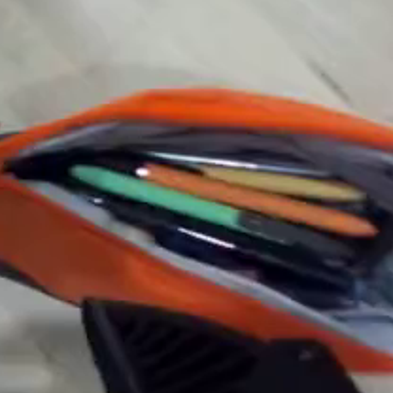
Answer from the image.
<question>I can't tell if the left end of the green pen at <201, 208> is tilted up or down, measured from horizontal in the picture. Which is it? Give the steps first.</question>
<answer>Ends: left <70, 170>; right <351, 252>
Result: Up</answer>
